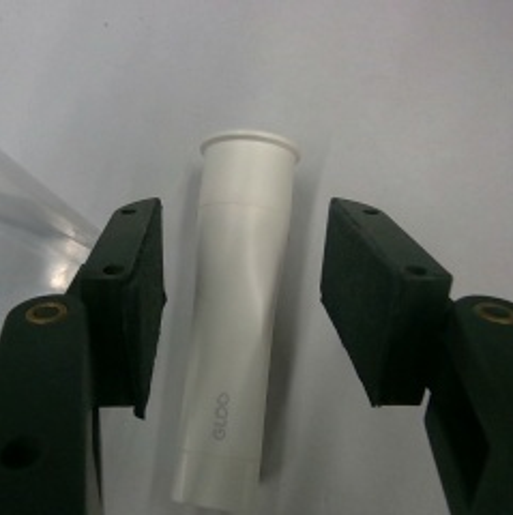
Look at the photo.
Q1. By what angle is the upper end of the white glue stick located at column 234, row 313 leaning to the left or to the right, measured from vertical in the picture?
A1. 6 degrees right

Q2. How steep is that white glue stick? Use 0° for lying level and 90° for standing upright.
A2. 3 degrees

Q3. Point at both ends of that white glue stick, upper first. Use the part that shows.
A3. column 252, row 131 and column 213, row 511

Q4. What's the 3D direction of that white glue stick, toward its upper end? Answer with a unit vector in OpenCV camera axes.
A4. (0.09, -0.99, 0.14)

